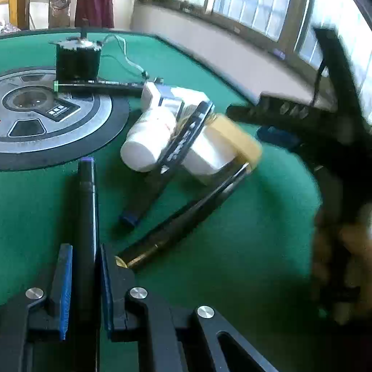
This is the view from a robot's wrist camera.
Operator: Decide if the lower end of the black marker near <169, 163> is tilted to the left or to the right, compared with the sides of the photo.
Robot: left
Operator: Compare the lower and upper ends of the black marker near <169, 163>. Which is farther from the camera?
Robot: upper
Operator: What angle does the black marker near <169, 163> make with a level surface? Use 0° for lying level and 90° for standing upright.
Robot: 19 deg
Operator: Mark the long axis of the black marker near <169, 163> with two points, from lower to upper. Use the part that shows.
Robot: <125, 223> and <208, 100>
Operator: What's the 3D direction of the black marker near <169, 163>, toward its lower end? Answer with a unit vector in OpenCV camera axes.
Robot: [-0.47, 0.74, -0.48]
